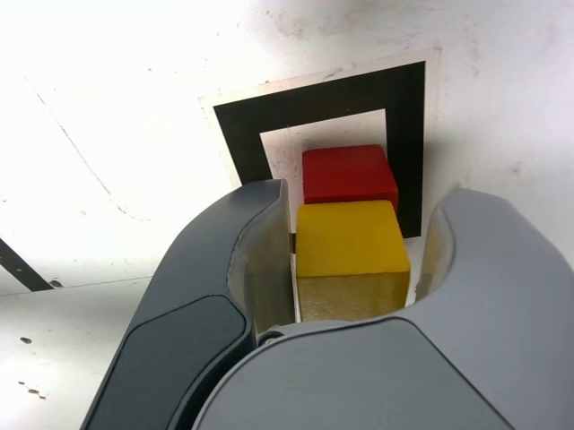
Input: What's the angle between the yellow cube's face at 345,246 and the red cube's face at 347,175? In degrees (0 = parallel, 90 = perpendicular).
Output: 1 degree
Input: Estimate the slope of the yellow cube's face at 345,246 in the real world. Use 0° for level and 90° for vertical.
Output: 88 degrees
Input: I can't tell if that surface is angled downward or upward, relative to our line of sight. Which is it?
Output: Up
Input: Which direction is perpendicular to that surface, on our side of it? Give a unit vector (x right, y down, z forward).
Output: x=-0.10, y=-0.73, z=-0.67
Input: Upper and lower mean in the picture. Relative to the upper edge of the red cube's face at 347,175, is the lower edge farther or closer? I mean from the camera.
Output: Closer
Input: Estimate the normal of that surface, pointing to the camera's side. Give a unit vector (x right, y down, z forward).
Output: x=-0.10, y=-0.75, z=-0.66
